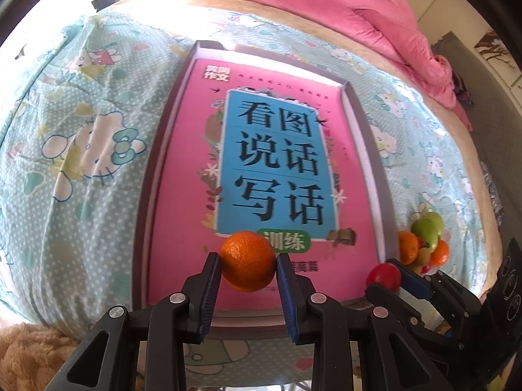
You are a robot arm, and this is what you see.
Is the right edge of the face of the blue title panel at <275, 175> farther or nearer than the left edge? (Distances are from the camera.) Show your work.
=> Normal (right, down, forward): [0.29, -0.36, -0.88]
Result: farther
